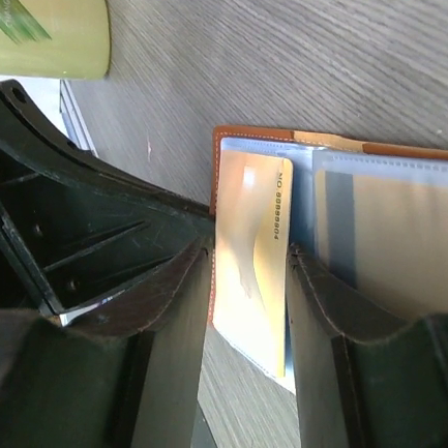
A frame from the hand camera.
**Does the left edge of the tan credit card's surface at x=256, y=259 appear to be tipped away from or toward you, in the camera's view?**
away from me

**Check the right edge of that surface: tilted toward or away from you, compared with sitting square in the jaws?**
toward me

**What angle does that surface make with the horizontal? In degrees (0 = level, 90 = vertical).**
5 deg

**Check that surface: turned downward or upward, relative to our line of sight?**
downward

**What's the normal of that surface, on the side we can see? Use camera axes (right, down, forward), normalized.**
x=-0.83, y=0.16, z=-0.53

